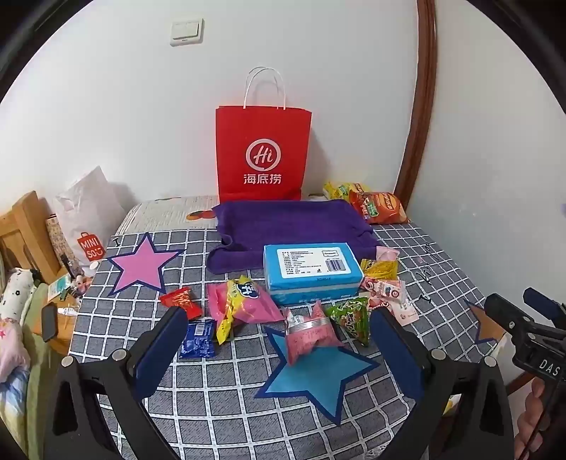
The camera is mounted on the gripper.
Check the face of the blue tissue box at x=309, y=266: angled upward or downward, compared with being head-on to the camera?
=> Up
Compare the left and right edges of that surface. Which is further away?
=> Right
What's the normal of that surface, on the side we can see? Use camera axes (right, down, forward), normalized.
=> (0.09, -0.79, -0.60)
